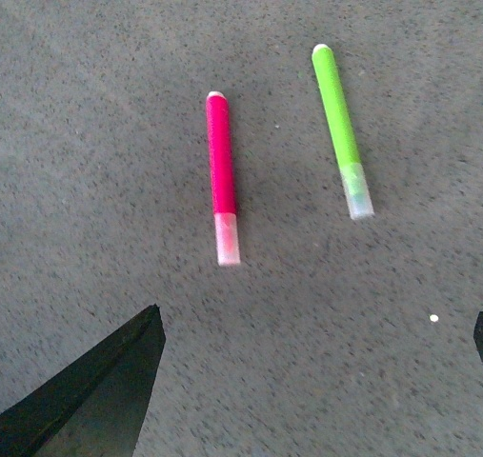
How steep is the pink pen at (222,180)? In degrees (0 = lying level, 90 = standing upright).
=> 0°.
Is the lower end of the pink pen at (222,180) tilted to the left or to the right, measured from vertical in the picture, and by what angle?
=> To the right by 4°.
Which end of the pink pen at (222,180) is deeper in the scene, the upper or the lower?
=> The upper end.
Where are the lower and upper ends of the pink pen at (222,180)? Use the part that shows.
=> (229,264) and (215,91)
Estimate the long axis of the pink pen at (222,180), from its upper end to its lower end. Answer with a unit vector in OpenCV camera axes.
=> x=0.08, y=0.97, z=-0.24
